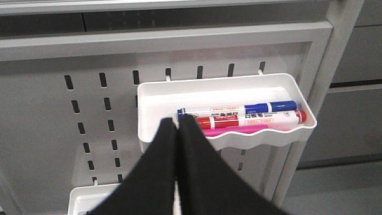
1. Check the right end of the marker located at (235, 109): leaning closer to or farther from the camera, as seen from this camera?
farther from the camera
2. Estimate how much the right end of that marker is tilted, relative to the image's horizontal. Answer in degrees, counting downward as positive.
-4
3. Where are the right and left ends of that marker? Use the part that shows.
(297, 105) and (177, 114)
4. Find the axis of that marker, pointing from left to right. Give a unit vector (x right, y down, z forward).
(0.99, -0.08, 0.08)
